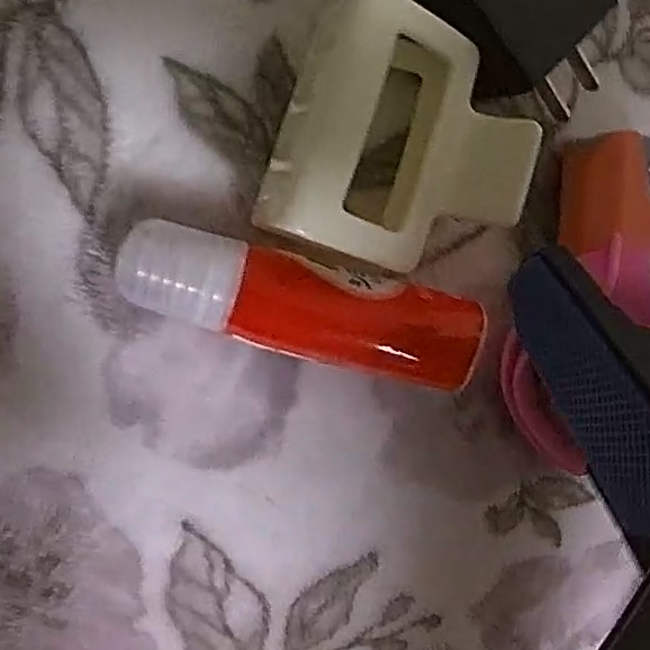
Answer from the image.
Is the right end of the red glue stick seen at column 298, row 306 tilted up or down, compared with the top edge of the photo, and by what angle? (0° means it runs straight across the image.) down by 17 degrees
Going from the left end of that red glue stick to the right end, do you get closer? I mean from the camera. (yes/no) no
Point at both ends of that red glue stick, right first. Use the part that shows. column 478, row 356 and column 120, row 246
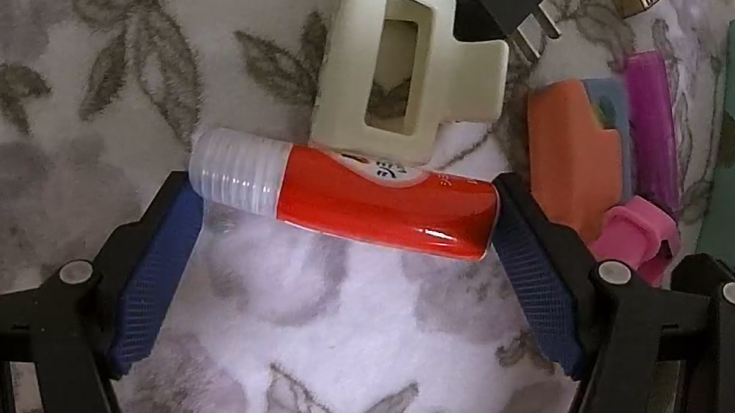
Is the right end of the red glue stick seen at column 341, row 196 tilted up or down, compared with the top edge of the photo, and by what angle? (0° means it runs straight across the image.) down by 13 degrees
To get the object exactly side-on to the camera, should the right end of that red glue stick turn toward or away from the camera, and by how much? 0 degrees
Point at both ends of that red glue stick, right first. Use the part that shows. column 494, row 226 and column 190, row 156
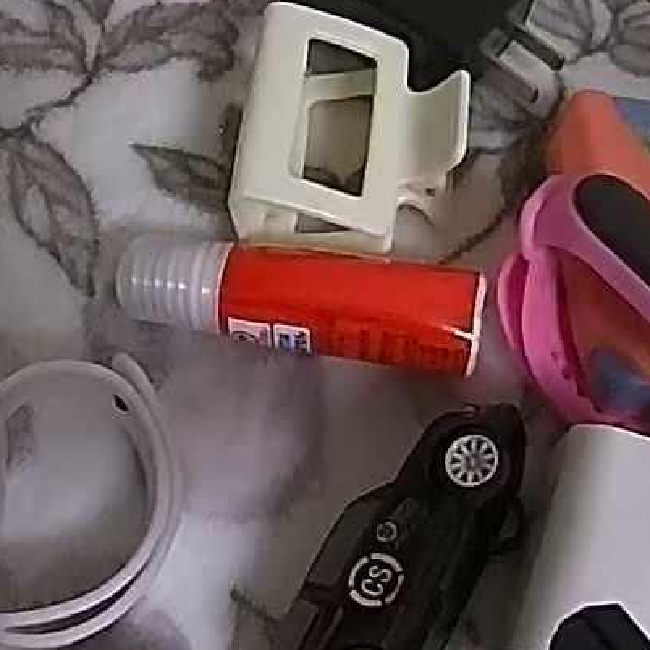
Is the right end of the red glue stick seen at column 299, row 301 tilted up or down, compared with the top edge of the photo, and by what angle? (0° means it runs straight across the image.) down by 10 degrees
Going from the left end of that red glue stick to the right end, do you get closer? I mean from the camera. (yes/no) yes
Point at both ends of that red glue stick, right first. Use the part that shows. column 481, row 333 and column 116, row 270
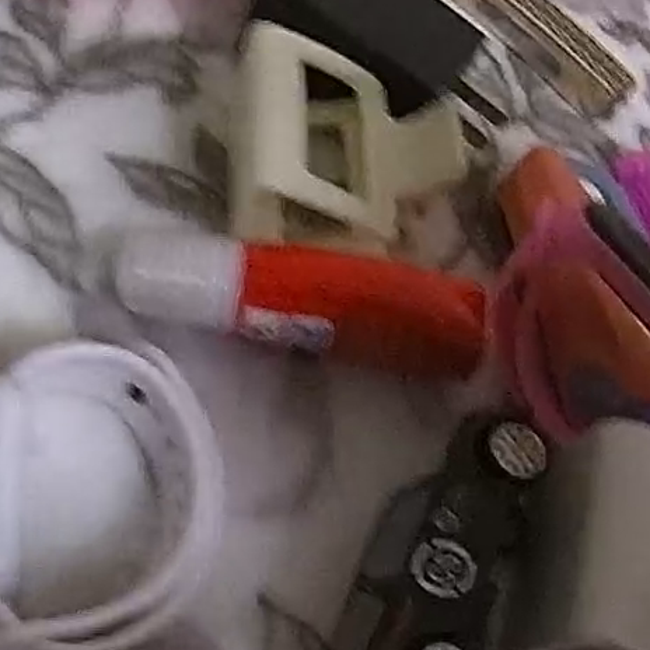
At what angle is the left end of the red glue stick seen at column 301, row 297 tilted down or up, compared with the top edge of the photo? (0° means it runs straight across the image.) up by 10 degrees
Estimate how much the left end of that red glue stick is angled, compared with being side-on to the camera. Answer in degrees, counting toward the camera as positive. 7
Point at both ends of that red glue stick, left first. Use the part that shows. column 114, row 270 and column 485, row 336
